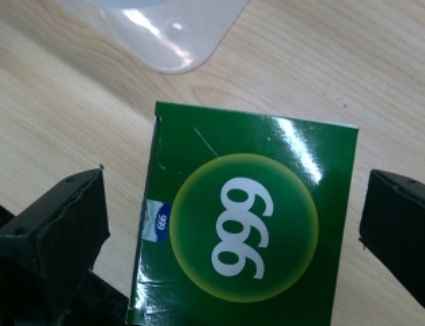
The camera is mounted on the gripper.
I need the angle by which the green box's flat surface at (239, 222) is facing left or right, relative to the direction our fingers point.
4° left
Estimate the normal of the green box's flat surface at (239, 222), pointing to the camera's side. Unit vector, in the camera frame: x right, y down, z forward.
[-0.03, -0.03, -1.00]
